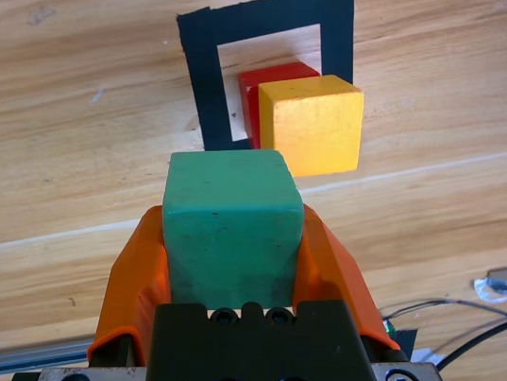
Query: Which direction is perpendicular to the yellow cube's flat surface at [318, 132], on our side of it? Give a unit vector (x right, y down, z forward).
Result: [0.15, 0.47, -0.87]
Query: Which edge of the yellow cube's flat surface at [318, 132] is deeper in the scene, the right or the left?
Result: right
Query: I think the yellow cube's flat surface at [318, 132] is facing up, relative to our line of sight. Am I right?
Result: nope
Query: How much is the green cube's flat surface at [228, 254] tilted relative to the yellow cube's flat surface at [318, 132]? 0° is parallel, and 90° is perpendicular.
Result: 1 degree
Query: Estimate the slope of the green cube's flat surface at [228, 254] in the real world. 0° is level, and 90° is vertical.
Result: 2 degrees
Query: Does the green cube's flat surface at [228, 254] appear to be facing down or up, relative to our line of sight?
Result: down
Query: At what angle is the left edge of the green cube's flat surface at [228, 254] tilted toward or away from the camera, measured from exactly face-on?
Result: toward by 5 degrees
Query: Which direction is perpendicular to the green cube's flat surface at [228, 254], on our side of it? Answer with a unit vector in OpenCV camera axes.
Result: [0.13, 0.48, -0.87]
